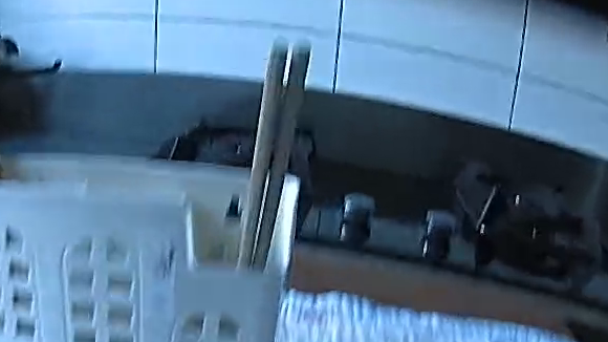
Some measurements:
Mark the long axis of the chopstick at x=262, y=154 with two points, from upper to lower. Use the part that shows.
x=280, y=40 and x=241, y=268
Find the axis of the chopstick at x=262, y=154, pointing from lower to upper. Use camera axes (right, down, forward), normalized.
x=0.20, y=-0.74, z=-0.64
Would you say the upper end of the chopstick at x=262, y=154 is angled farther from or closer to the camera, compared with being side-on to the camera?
closer
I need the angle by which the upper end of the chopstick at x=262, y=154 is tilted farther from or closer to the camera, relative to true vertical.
27° closer
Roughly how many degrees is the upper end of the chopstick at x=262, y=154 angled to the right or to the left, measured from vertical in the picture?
10° right
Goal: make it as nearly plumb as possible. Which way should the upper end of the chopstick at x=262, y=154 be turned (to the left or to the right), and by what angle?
turn it 5° left
